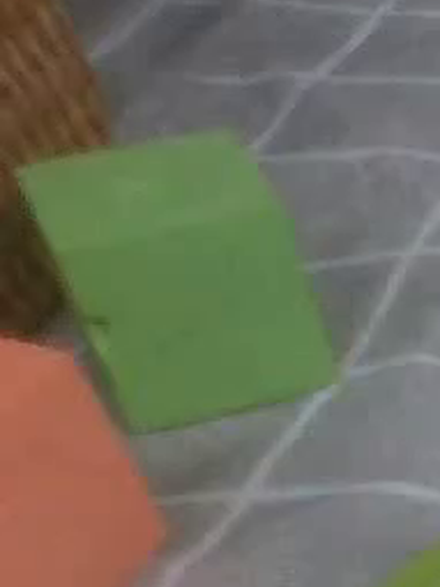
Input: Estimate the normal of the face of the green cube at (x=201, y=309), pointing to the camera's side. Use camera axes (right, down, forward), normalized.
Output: (0.21, 0.43, -0.88)
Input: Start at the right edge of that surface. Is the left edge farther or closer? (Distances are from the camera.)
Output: Closer.
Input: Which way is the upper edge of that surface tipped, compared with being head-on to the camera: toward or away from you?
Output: Toward me.
